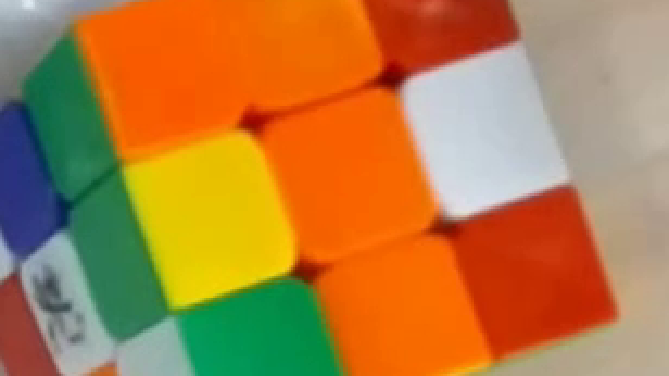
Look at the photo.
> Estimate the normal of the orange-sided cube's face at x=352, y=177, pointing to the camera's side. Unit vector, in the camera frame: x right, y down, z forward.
x=0.43, y=-0.30, z=-0.85
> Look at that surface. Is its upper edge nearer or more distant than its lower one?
more distant
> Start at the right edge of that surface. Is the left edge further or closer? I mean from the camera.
closer
